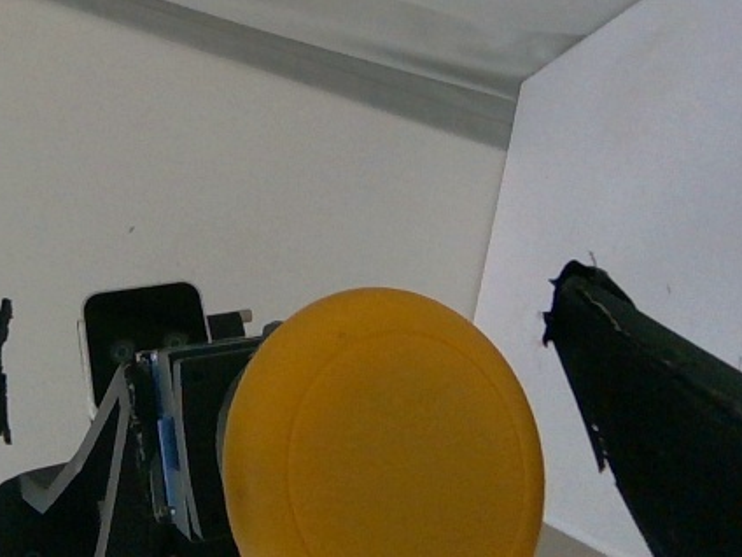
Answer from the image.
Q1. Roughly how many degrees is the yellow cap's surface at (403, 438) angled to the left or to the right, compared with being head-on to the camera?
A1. Right by 26 degrees.

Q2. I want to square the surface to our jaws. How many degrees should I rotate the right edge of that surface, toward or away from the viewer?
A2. Turn it toward the viewer by 9 degrees.

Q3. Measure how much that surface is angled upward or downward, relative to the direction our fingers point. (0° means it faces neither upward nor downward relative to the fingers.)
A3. Up by 44 degrees.

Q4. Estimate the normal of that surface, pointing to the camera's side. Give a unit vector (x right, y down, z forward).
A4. [0.40, -0.06, -0.92]

